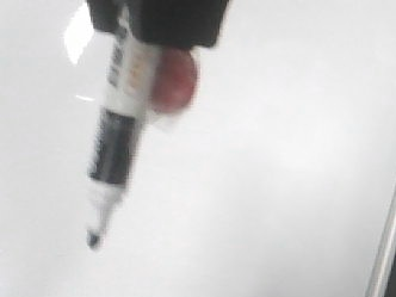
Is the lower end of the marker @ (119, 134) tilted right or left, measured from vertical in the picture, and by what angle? left by 12°
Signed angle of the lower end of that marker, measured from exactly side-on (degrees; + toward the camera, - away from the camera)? -18
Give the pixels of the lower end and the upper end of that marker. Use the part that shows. (93, 248) and (144, 15)
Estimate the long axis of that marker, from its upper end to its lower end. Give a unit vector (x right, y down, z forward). (-0.27, 0.92, 0.29)
